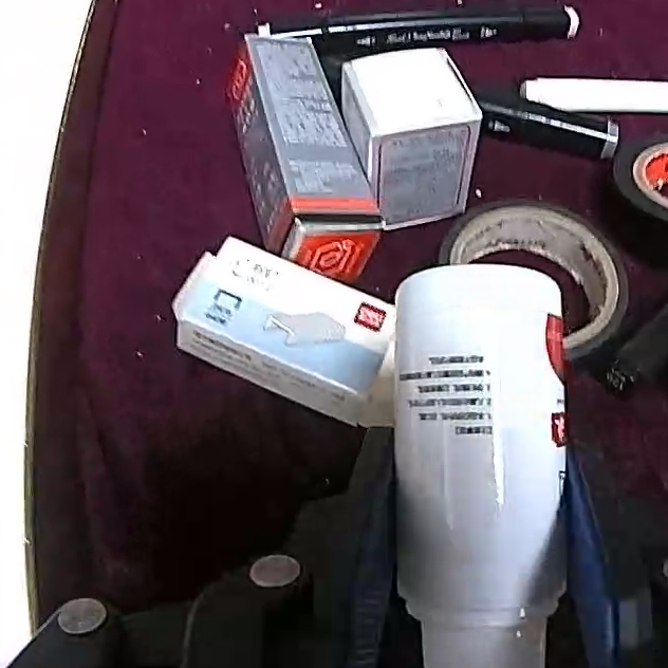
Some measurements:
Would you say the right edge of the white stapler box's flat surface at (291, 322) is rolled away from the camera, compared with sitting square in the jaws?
yes
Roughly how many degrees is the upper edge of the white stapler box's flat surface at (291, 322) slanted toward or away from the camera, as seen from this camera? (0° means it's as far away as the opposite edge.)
away by 29°
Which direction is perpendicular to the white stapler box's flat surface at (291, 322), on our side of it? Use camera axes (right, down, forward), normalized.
x=0.13, y=-0.48, z=-0.87
